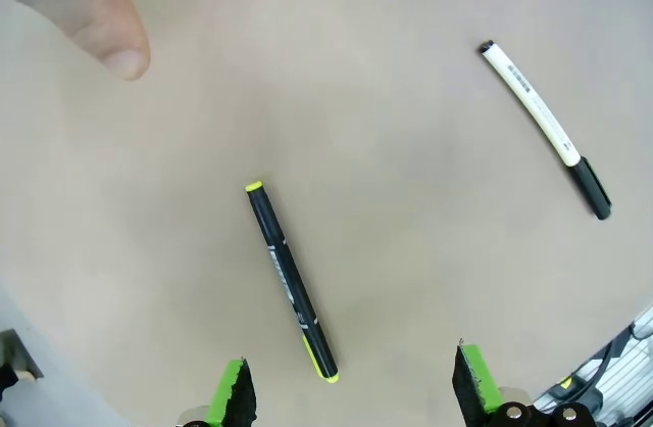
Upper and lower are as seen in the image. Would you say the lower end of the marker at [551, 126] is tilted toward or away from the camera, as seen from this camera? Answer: away from the camera
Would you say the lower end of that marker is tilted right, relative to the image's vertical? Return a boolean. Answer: true
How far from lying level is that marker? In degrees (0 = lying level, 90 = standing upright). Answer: 1°
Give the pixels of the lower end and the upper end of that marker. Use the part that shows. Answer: [607, 217] and [483, 43]
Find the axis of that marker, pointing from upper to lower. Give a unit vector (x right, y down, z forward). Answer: (0.75, 0.64, 0.18)
